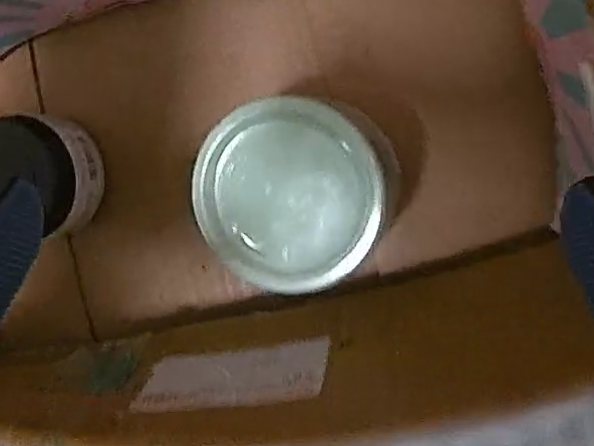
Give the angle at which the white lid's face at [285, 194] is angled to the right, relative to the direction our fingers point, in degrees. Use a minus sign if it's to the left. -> -15
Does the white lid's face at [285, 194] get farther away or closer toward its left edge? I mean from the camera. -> farther away
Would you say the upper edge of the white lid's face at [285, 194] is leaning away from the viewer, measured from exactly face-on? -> nope
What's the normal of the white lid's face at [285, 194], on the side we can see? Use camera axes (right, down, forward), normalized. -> x=-0.25, y=0.24, z=-0.94
